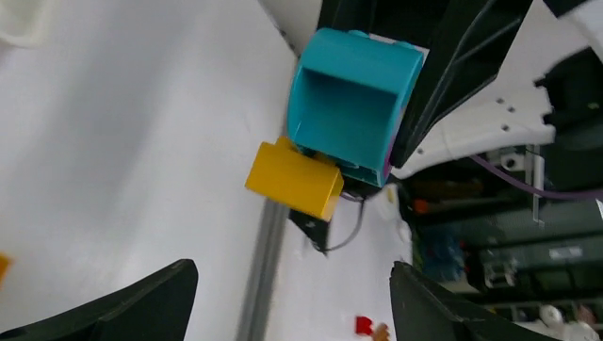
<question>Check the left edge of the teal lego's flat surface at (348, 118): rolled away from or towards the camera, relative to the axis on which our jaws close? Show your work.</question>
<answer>Normal (right, down, forward): x=-0.44, y=0.13, z=-0.89
Line between the fingertips: x=1.00, y=0.01, z=-0.01
Result: Away from the camera</answer>
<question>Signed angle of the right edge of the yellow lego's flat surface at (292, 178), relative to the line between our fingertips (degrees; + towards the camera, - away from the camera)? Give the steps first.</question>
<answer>Normal (right, down, forward): x=-0.19, y=-0.13, z=-0.97
Line between the fingertips: x=1.00, y=0.01, z=-0.01
Result: 10</answer>
